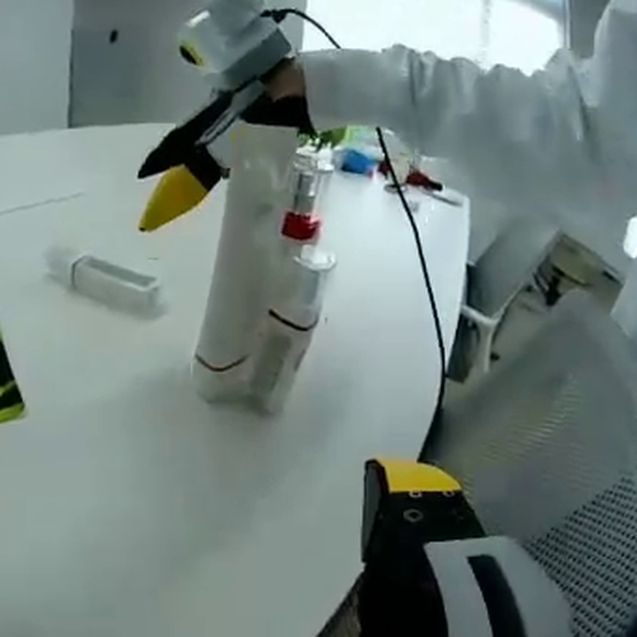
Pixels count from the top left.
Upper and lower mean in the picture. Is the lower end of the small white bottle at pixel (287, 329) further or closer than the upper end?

further

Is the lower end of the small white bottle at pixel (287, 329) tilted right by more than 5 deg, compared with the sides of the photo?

no

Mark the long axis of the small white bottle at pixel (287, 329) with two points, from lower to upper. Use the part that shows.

(260, 411) and (309, 246)

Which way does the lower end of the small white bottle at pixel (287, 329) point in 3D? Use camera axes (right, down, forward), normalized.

x=-0.27, y=0.83, z=0.49

